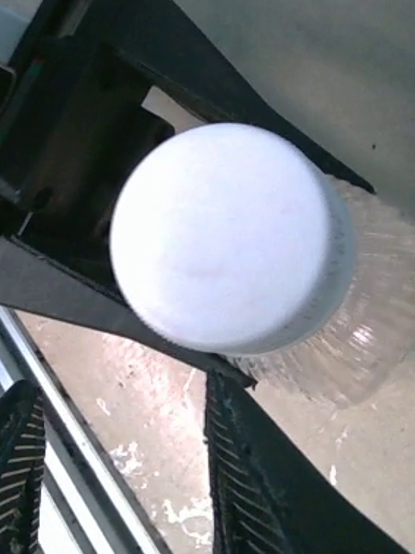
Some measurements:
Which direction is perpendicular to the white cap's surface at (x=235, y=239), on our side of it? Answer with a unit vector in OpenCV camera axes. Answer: (-0.28, -0.07, -0.96)
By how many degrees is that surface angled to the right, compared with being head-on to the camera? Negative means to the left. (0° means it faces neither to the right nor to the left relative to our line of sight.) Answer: -14
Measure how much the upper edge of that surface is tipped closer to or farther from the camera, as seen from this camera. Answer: 7° farther from the camera
